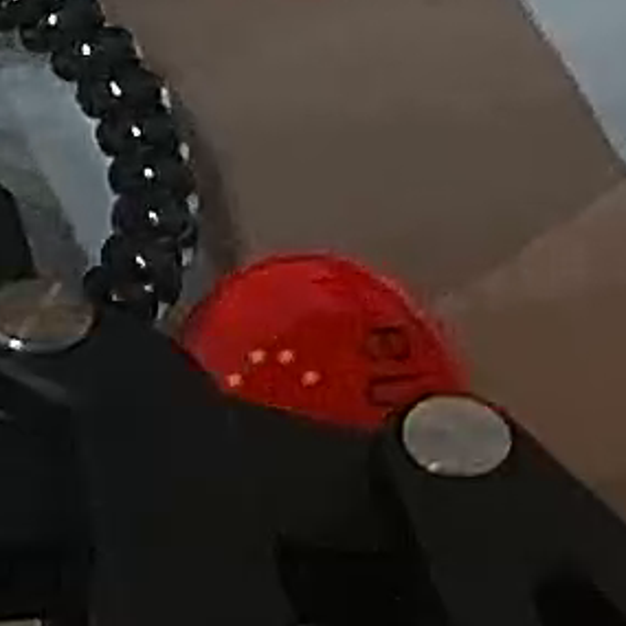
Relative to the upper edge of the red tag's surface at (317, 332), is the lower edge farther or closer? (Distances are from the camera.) Closer.
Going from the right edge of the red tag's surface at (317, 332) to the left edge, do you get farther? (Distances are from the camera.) No.
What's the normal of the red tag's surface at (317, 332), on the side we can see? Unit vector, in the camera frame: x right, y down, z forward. x=0.36, y=-0.40, z=-0.84
